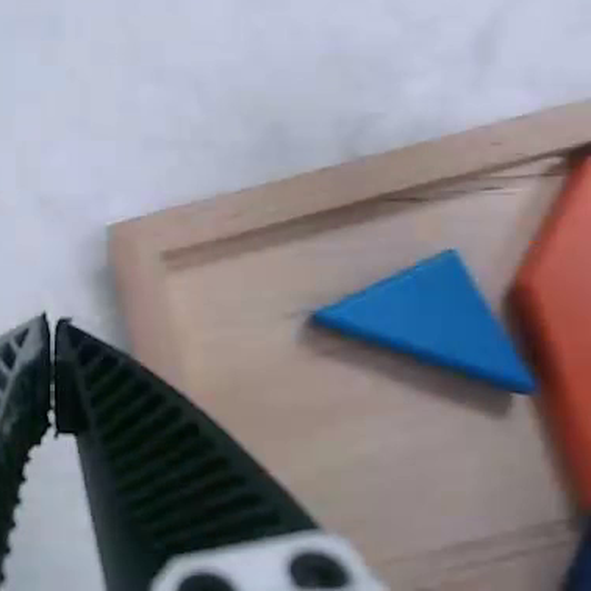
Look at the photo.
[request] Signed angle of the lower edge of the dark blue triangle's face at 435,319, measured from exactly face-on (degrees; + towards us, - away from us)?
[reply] 13
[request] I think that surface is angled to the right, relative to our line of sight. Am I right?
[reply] yes
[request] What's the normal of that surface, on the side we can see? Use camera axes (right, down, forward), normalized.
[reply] x=0.19, y=-0.24, z=-0.95
